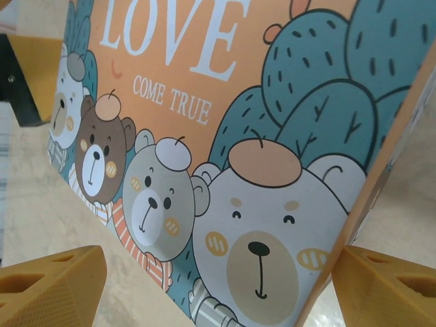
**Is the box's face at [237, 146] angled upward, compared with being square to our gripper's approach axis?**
yes

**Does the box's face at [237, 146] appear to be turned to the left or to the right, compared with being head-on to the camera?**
left

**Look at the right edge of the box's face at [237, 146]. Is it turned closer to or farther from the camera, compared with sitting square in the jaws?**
closer

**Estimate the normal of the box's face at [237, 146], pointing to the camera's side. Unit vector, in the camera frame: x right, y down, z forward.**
[-0.59, 0.07, -0.80]

